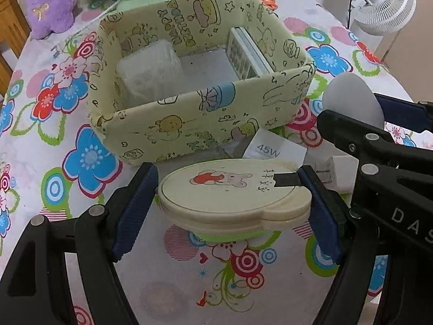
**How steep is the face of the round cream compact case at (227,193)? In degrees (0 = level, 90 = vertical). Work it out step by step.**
Normal (right, down, forward): [-0.07, -0.89, -0.44]
Up: [-0.01, -0.35, -0.93]
Result: 43 degrees

